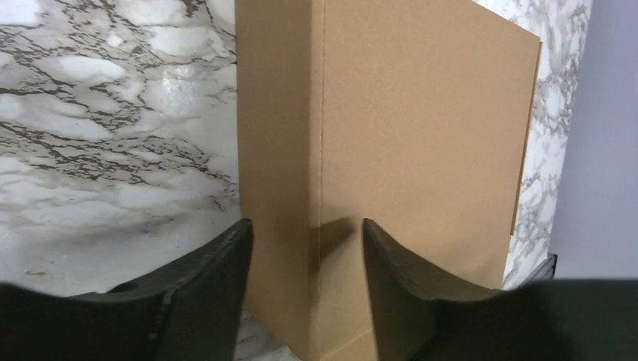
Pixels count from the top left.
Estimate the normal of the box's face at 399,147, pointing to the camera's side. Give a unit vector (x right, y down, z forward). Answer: [0.65, 0.17, -0.74]
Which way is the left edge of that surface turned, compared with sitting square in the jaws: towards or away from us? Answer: Towards us.
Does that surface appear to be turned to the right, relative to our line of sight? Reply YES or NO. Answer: YES
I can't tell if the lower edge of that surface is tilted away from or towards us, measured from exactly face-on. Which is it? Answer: Away from us.
